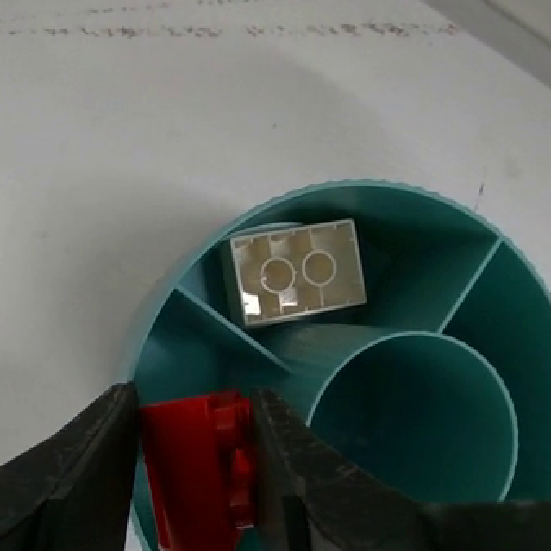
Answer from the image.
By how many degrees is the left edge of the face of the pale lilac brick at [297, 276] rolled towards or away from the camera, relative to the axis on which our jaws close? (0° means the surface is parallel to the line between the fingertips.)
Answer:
7° towards
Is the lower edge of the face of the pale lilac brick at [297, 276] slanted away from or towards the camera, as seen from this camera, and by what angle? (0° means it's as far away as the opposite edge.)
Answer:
3° towards
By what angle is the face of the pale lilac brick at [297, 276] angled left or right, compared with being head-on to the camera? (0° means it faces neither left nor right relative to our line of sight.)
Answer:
14° right
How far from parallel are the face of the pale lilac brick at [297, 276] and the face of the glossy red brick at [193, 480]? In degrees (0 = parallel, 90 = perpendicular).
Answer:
22°
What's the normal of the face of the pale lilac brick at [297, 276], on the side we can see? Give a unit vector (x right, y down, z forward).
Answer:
(0.20, -0.05, -0.98)
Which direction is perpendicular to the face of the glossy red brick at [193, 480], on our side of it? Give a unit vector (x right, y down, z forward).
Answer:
(-0.17, -0.08, -0.98)
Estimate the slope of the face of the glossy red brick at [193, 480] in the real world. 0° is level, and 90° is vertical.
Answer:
28°
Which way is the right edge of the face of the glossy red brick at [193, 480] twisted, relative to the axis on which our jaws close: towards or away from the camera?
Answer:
Towards
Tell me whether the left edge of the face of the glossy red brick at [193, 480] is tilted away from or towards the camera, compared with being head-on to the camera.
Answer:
Away
